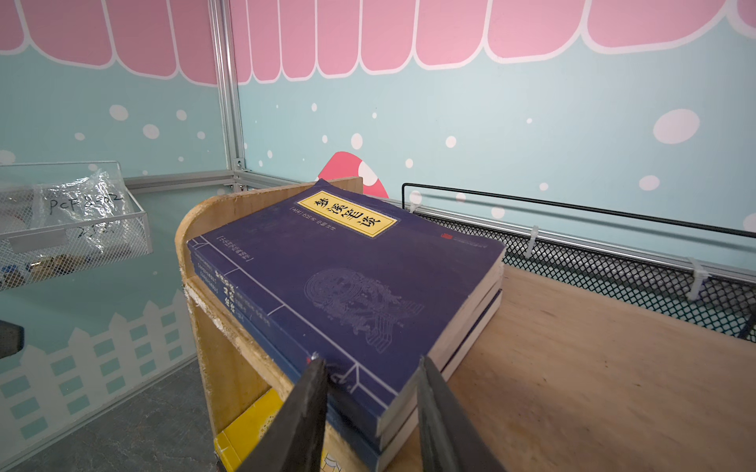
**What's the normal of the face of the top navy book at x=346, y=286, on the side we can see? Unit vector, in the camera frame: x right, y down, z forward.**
[-0.04, -0.87, -0.49]

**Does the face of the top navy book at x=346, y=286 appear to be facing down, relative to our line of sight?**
No.

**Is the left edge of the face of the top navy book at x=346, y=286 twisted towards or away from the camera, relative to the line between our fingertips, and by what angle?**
Away from the camera by 3 degrees.

